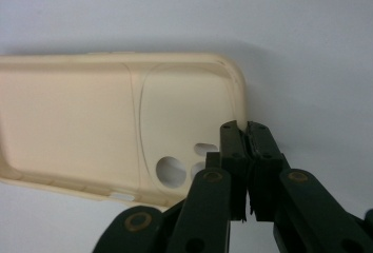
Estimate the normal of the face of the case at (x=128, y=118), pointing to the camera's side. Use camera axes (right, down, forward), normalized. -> [-0.36, 0.27, -0.89]
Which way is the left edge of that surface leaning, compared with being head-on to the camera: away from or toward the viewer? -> Away
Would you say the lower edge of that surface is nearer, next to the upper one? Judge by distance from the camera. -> No
